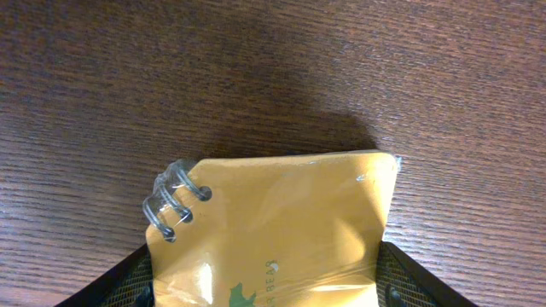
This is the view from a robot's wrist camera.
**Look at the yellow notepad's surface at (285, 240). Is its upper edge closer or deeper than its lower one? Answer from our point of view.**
Closer.

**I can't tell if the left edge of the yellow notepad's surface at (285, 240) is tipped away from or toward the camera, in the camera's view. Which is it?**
Toward the camera.

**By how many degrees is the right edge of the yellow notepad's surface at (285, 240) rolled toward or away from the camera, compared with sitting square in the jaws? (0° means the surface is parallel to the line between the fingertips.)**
5° away from the camera.

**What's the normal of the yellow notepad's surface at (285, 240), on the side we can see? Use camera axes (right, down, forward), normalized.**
x=0.10, y=0.11, z=-0.99

